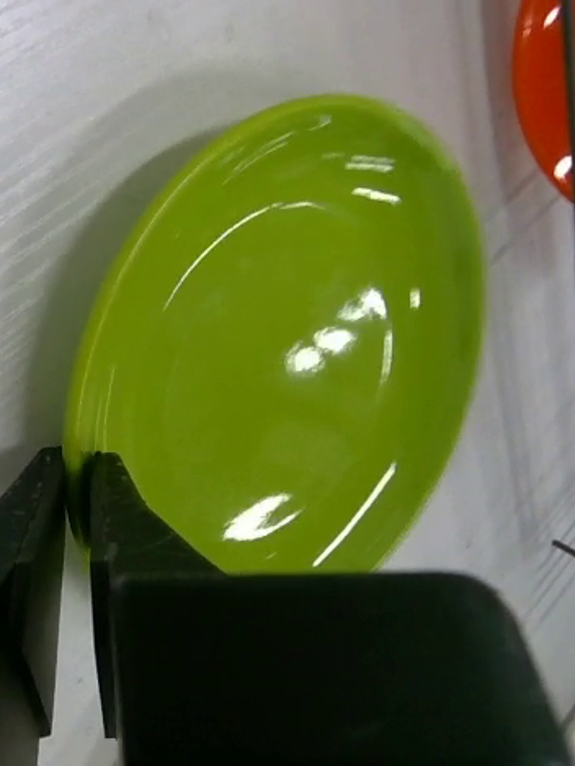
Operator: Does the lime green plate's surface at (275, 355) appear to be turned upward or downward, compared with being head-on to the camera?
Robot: Downward
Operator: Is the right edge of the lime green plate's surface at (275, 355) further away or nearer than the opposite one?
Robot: Further away
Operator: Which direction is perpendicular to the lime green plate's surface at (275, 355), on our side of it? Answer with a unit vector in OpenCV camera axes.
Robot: (0.68, 0.26, -0.68)
